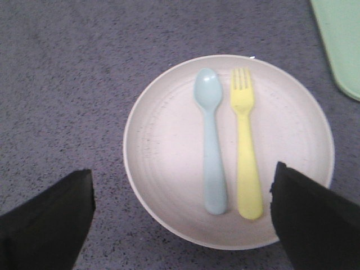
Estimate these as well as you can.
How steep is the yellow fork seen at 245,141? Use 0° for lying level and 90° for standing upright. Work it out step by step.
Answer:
Ends: upper 239,68; lower 251,219
Axis, lower to upper (right, down, forward): x=0.03, y=-0.91, z=0.41
Up: x=-0.13, y=-0.39, z=-0.91
Result: 1 degree.
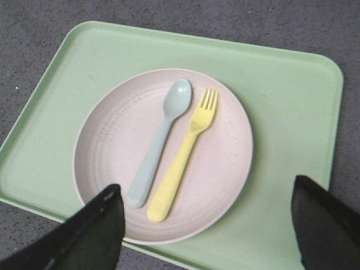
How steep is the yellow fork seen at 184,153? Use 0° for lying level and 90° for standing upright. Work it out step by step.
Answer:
Ends: upper 215,90; lower 152,221
Axis, lower to upper (right, down, forward): x=0.43, y=-0.86, z=0.29
Up: x=-0.22, y=-0.41, z=-0.89
Result: 0 degrees.
